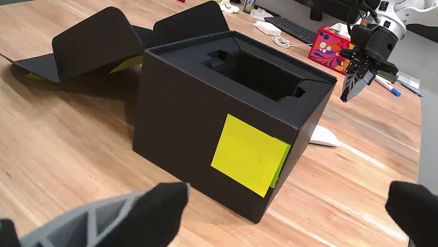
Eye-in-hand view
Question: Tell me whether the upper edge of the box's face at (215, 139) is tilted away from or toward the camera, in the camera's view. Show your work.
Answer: Normal (right, down, forward): (-0.52, 0.37, -0.77)
Result: toward the camera

